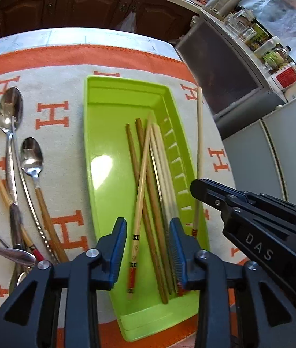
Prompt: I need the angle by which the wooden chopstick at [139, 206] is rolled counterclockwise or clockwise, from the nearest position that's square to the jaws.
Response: clockwise by 7 deg

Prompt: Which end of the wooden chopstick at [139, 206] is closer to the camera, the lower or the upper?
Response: the lower end

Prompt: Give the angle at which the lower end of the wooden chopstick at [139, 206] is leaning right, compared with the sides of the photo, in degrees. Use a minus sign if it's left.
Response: -6

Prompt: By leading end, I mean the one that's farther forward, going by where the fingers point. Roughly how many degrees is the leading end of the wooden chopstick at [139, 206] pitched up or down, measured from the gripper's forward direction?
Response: up by 58 deg

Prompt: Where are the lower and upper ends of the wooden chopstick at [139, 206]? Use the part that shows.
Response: [130, 294] and [149, 118]

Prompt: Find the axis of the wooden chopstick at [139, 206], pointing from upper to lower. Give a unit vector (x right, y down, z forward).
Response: [-0.10, 0.94, -0.33]

